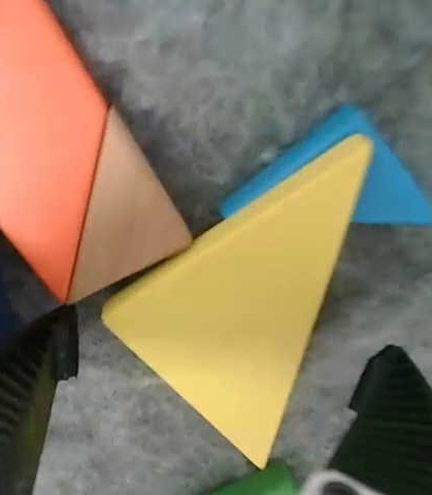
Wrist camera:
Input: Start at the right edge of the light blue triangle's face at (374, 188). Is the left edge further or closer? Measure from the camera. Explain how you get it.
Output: Normal (right, down, forward): x=0.12, y=0.48, z=-0.87
Result: closer
